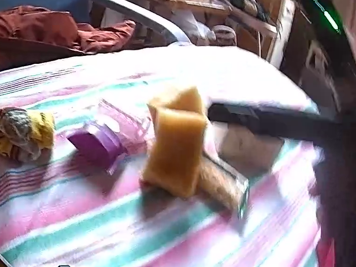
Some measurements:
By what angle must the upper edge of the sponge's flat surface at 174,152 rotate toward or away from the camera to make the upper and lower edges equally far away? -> Turn it 5° toward the camera.
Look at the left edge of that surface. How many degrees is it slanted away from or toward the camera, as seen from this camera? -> 1° toward.
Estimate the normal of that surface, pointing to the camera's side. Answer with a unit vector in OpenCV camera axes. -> (0.03, -0.16, -0.99)
